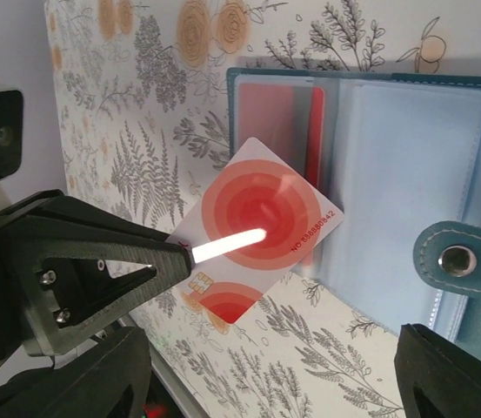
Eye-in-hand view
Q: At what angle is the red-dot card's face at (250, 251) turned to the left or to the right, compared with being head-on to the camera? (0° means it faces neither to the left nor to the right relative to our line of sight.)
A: To the left by 19°.
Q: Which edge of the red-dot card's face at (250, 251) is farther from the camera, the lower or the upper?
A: The lower edge.
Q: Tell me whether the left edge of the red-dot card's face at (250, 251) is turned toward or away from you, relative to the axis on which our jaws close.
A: Away from me.
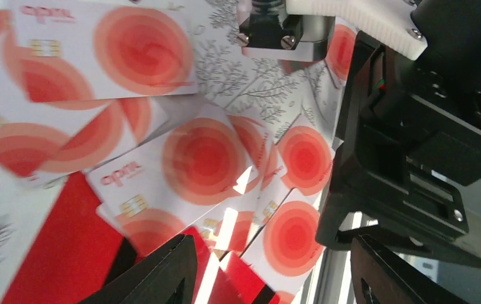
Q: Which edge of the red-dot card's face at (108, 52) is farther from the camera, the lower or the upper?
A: The upper edge.
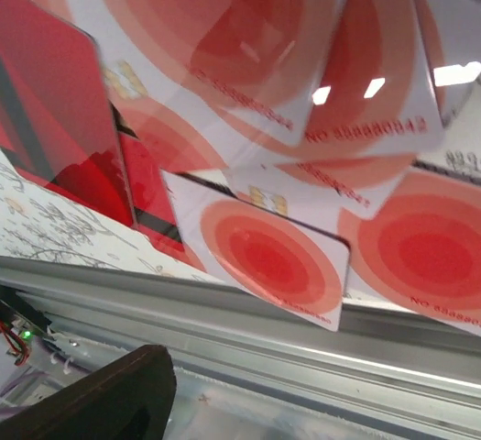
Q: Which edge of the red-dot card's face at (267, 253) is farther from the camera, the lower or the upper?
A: The lower edge.
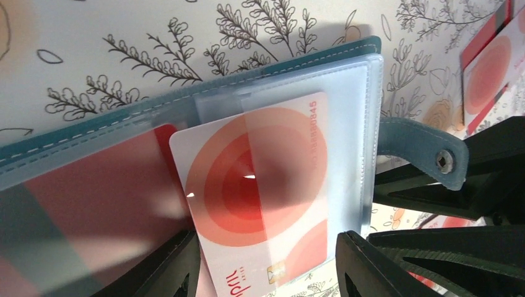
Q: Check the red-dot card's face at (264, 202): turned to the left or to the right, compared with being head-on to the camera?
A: To the right.
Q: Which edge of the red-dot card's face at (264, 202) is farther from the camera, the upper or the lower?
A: The lower edge.
